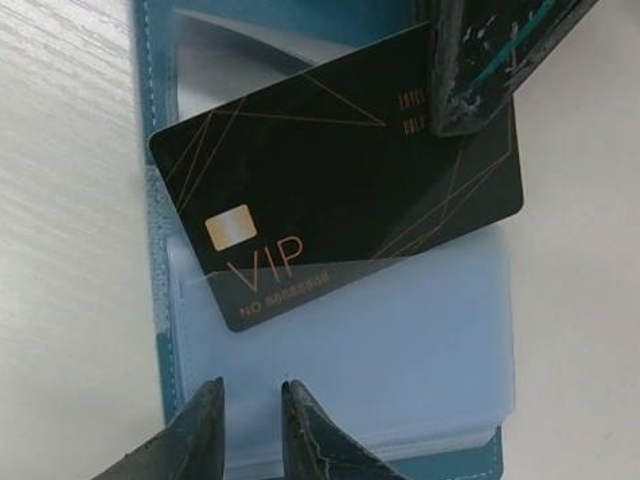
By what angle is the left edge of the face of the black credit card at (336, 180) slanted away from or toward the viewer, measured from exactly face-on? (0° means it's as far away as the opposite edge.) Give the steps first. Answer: Normal (right, down, forward): [0.28, 0.29, -0.92]
Result: toward by 18°
